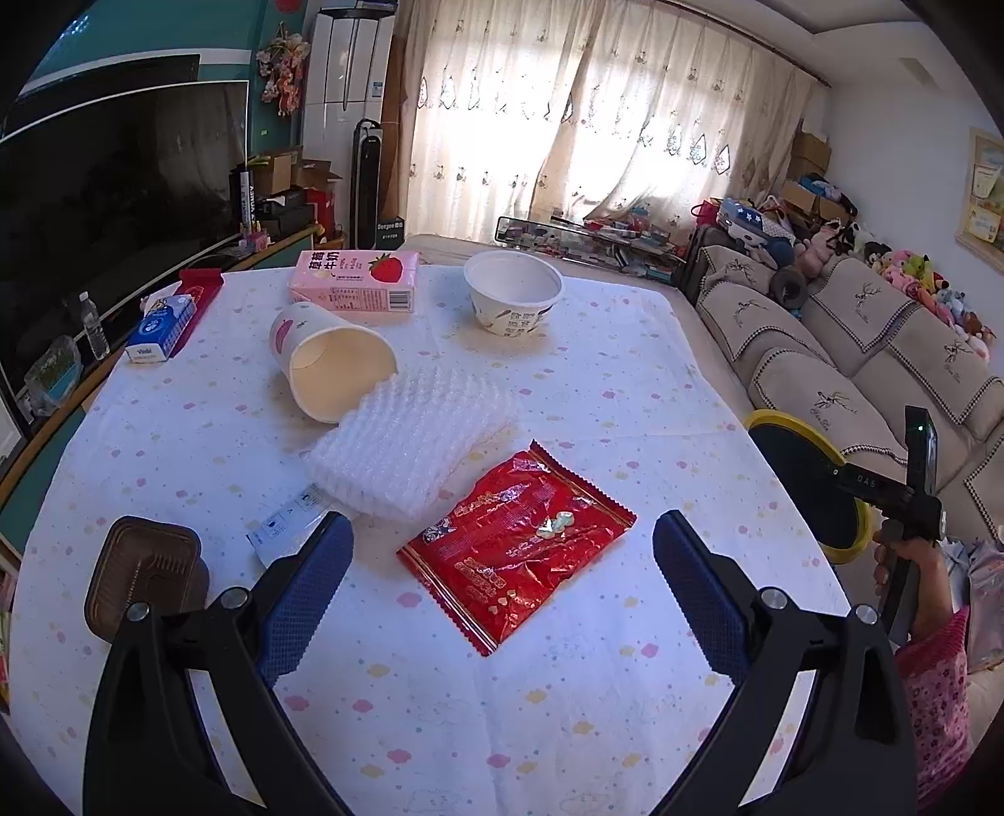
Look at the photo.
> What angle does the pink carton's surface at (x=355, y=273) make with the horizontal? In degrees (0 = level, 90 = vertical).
26 degrees
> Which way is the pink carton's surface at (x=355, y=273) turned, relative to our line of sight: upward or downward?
Up
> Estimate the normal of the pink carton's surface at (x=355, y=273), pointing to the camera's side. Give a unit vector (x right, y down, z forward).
[0.18, -0.37, -0.91]
